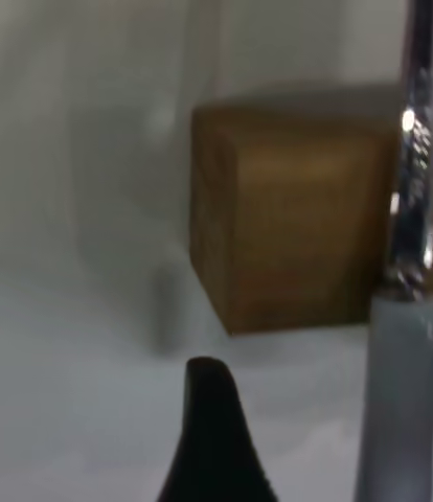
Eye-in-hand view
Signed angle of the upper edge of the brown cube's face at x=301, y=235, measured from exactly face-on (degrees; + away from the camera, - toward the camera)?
-22
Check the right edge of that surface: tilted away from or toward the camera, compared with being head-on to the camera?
Away
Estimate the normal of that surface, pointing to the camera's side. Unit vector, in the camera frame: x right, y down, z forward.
[0.21, 0.37, -0.91]
